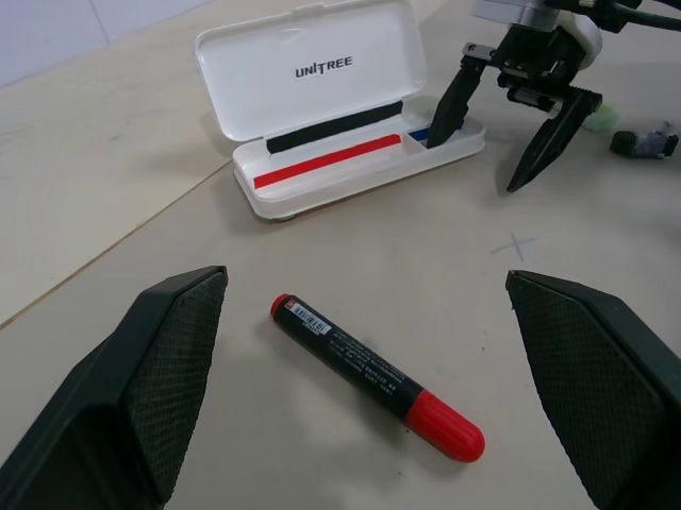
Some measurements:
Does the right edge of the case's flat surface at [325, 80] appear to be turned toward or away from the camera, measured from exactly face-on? away
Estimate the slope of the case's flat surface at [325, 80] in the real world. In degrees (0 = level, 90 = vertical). 69°
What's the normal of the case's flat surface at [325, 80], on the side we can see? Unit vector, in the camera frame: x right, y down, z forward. x=0.33, y=0.35, z=-0.88
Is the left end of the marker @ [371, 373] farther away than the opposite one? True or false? true
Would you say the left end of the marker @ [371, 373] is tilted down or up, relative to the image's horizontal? up
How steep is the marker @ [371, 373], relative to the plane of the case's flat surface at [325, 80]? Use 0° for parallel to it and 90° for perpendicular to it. 55°
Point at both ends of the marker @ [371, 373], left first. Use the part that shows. [274, 301] and [480, 455]
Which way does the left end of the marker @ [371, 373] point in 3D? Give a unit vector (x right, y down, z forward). x=-0.75, y=-0.46, z=0.47
